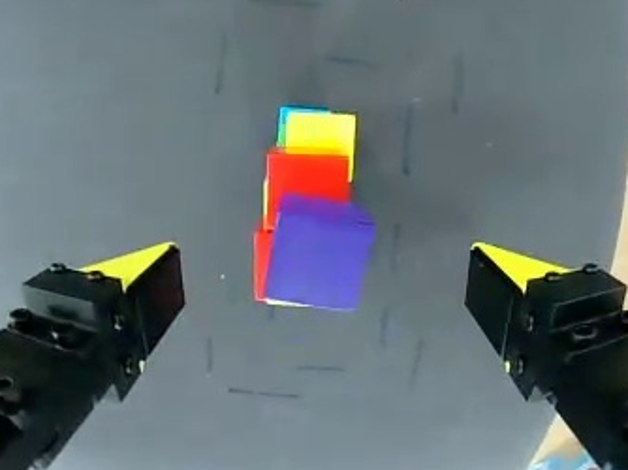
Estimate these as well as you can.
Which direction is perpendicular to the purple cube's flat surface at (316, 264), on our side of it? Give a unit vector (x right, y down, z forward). [0.00, 0.36, -0.93]
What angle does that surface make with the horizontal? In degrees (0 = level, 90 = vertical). 5°
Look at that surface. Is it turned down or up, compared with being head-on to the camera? Down
